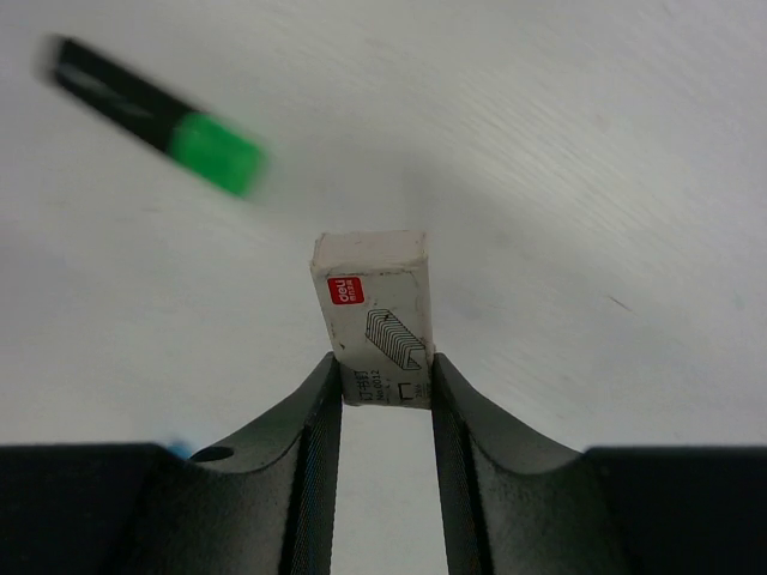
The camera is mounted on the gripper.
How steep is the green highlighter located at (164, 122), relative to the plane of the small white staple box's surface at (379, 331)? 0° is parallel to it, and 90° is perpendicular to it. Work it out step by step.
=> Ends: left (47, 51); right (256, 178)
Axis, right to left (right, down, forward): x=-0.86, y=-0.52, z=0.00
Other normal: x=-0.09, y=0.57, z=-0.81
Result: 13°.
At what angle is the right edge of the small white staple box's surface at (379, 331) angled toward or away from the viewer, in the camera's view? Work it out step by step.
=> Normal (right, down, forward): x=-0.09, y=0.57, z=-0.81
Result: 7° toward.
